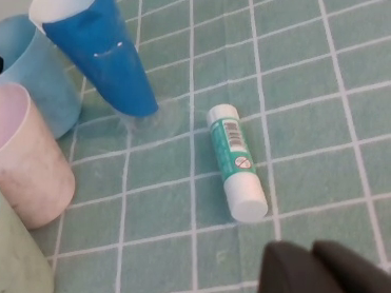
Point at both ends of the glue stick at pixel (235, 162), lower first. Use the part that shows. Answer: (253, 222) and (218, 105)
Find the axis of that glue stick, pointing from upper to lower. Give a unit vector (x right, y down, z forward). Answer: [0.17, 0.72, -0.67]
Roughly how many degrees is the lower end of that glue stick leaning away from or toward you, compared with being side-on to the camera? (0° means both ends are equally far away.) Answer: toward me by 40 degrees
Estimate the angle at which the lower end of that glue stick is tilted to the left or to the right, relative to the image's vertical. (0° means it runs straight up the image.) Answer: to the right by 17 degrees
